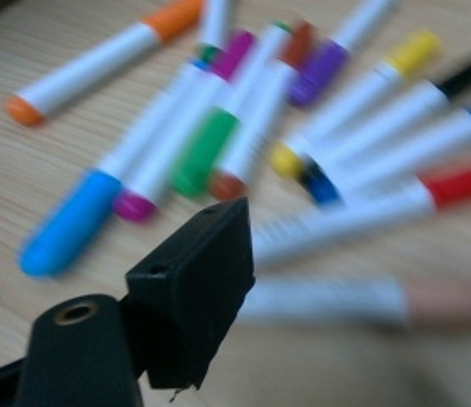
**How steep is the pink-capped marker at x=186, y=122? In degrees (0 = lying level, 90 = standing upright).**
1°

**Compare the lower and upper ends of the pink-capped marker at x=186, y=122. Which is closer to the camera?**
The lower end

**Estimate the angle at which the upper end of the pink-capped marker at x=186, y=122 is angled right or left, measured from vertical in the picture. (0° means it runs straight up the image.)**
Right by 35°

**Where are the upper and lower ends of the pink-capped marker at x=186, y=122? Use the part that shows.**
x=249, y=32 and x=120, y=216

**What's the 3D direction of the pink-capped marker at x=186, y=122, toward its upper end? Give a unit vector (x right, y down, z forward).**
[0.40, -0.81, 0.42]

